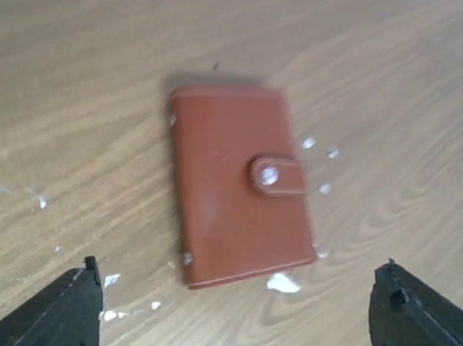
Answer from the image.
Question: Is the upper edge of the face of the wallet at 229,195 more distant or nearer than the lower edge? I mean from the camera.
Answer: More distant.

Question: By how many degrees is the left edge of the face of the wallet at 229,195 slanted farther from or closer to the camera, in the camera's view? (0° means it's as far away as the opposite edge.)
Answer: 31 deg closer.

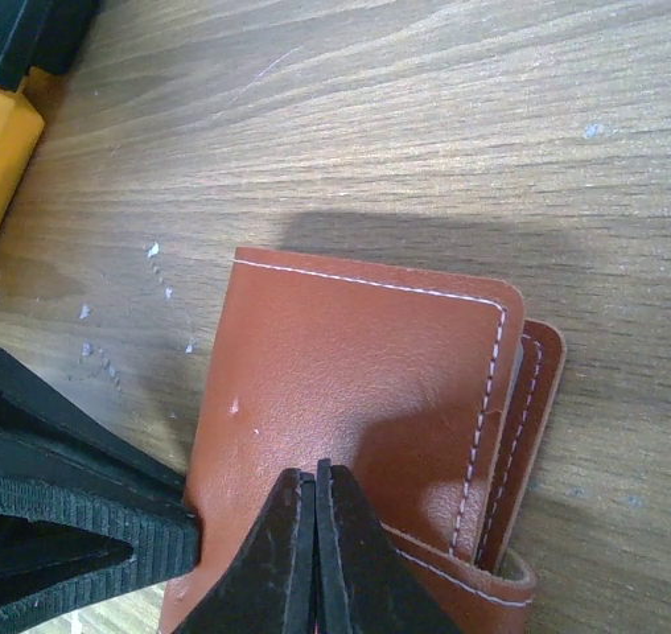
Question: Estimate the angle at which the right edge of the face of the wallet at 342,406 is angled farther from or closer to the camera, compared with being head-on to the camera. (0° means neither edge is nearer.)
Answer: 27 deg closer.

